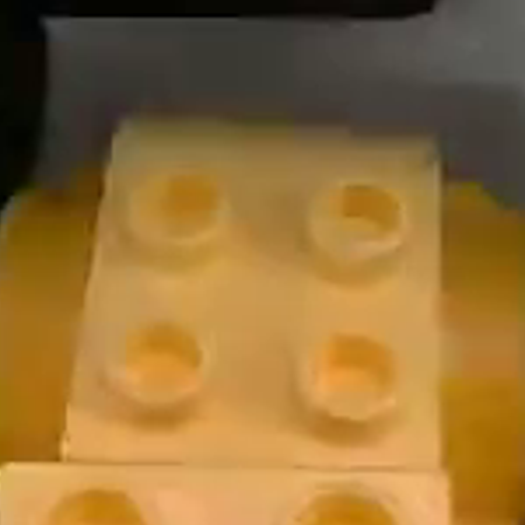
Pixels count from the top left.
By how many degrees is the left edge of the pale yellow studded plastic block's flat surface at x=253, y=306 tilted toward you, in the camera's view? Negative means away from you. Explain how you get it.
Normal (right, down, forward): x=0.04, y=-0.54, z=-0.84
Result: 2
